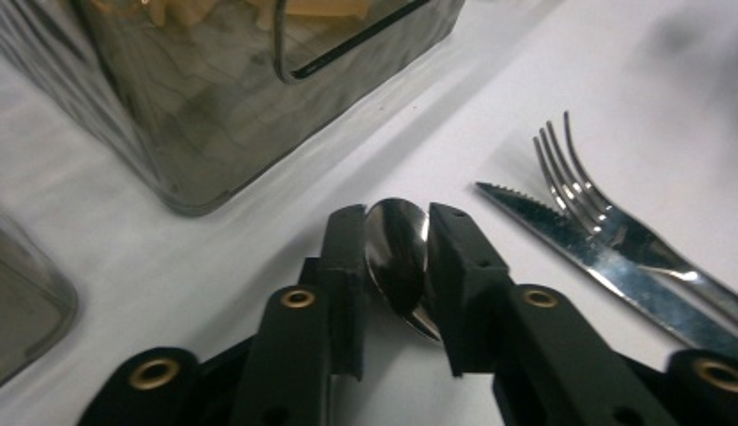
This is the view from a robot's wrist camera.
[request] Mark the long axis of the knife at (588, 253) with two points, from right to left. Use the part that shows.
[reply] (736, 356) and (481, 179)
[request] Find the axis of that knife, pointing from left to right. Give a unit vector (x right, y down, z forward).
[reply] (0.78, 0.60, -0.18)
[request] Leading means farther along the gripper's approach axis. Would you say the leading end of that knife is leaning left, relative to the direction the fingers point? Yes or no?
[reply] yes
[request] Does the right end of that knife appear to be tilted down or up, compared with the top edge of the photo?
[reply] down
